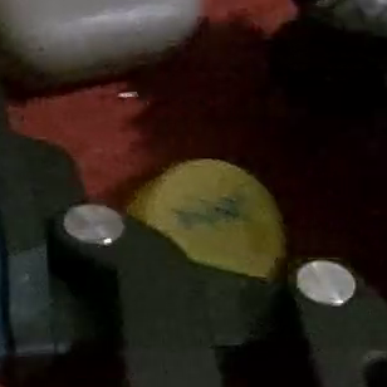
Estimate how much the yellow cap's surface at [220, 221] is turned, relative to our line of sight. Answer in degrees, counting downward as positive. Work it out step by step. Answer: Normal (right, down, forward): (0.50, -0.33, -0.80)
Result: -21
